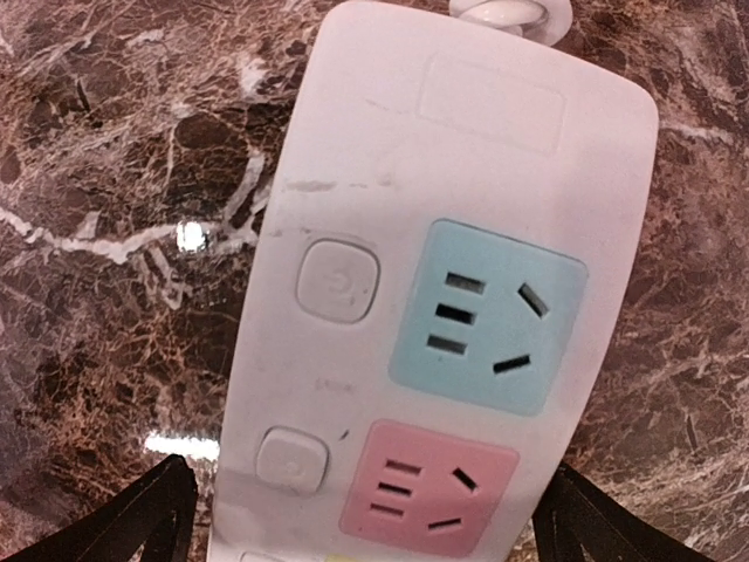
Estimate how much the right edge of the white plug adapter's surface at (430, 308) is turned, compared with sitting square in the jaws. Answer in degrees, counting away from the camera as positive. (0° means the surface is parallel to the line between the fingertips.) -5
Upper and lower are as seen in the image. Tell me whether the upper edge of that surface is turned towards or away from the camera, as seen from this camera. towards the camera
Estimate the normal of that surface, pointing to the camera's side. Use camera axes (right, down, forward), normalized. x=-0.07, y=0.10, z=-0.99
